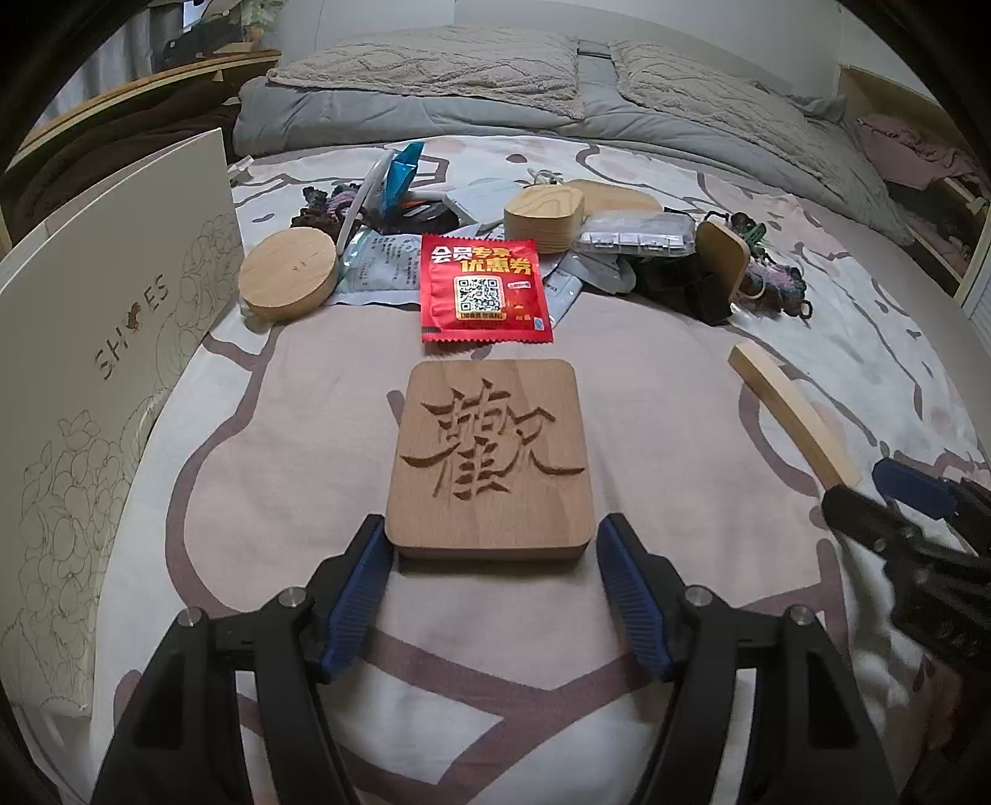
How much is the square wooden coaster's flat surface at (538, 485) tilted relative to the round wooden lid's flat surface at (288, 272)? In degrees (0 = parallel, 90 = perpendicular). 22°
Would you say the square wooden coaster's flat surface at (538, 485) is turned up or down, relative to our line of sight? Up
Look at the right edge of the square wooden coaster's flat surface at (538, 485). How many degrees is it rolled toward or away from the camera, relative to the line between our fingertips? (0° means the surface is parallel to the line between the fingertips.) Toward by 3°
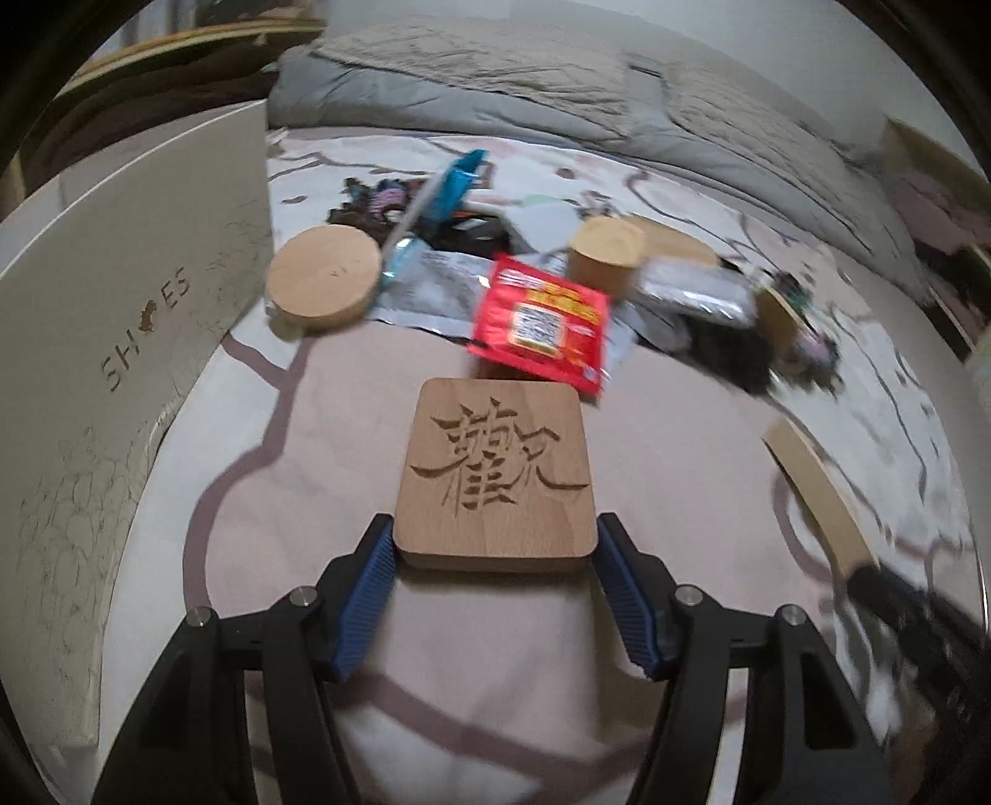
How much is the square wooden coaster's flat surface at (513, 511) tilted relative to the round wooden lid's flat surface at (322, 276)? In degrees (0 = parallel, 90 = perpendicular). 28°
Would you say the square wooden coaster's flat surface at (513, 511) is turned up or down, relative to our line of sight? Up
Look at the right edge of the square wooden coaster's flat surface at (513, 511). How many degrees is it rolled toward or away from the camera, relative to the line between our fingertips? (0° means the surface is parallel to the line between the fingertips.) Away by 2°
